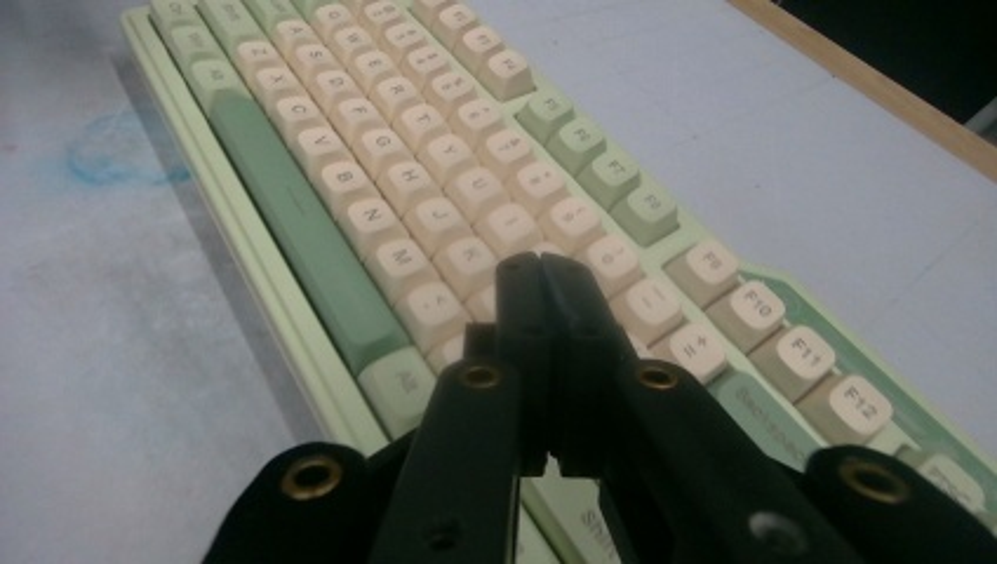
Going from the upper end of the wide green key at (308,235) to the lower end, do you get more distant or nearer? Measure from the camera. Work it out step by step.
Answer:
Ends: lower (381,359); upper (225,95)
Axis, upper to lower (right, down, forward): [0.56, 0.73, -0.39]
Result: nearer
